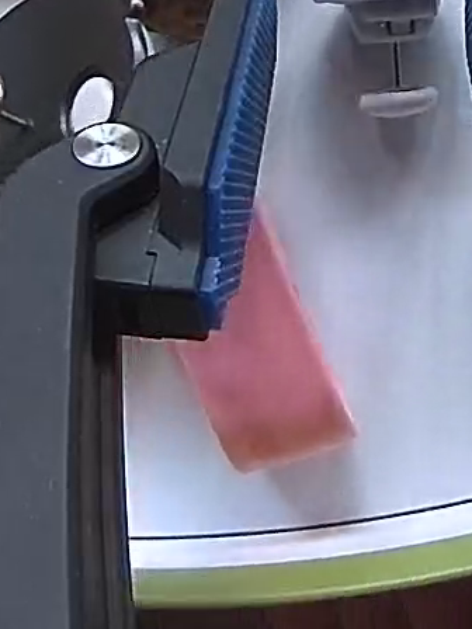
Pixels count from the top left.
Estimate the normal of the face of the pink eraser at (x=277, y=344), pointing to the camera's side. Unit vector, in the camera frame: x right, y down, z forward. [-0.02, 0.12, -0.99]
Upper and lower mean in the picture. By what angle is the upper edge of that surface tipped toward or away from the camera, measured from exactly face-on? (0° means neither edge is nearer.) toward by 9 degrees
